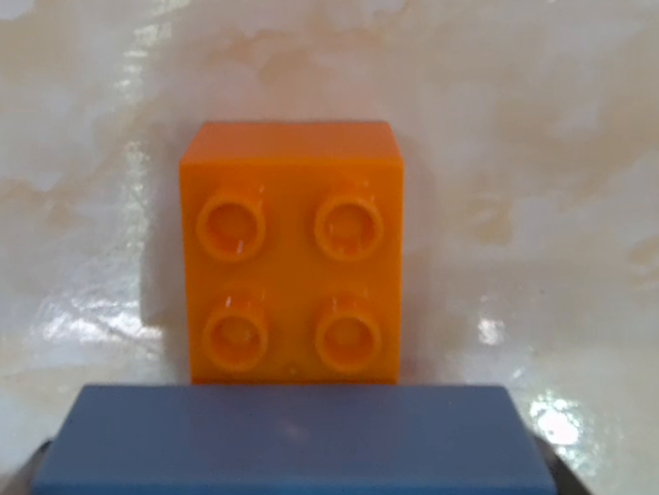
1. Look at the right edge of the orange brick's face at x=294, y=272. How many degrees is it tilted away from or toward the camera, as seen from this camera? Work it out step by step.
Normal (right, down, forward): x=0.06, y=0.34, z=-0.94
Result: 0 degrees
